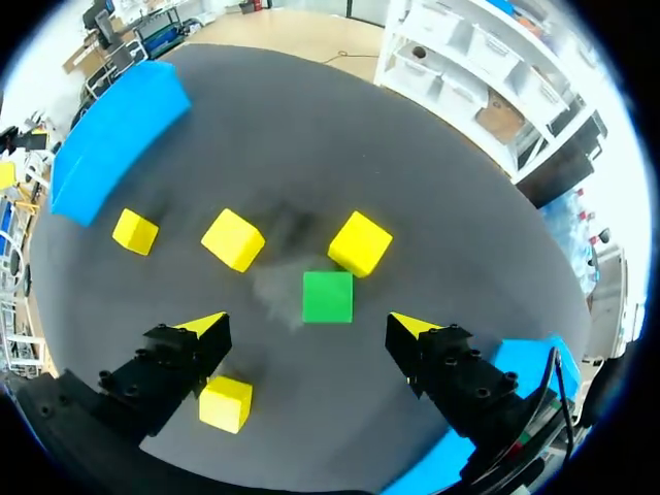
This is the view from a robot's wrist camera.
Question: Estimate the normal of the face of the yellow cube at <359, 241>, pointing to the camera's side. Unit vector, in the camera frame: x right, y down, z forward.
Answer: x=-0.03, y=-0.14, z=-0.99

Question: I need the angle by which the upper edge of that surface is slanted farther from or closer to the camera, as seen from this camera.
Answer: 10 deg farther

